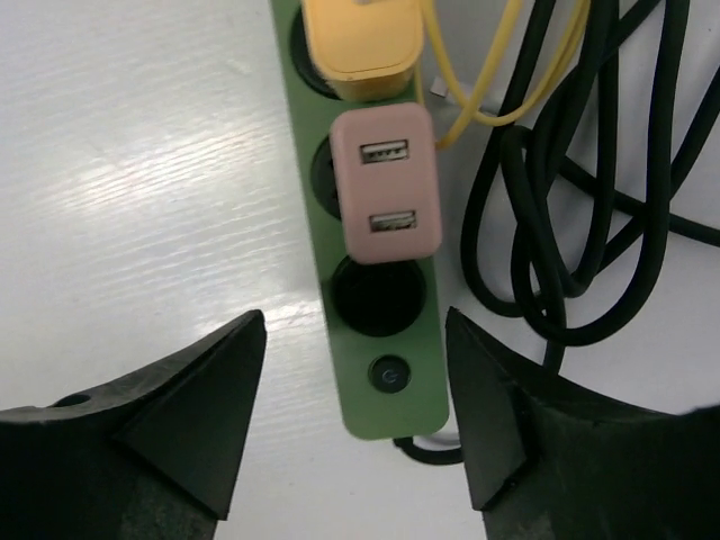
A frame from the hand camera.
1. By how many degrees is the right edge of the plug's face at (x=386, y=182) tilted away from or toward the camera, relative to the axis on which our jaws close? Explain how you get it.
Normal (right, down, forward): [-0.02, 0.27, -0.96]
Line between the fingertips: [1.00, 0.00, -0.03]
Result: Away by 1 degree
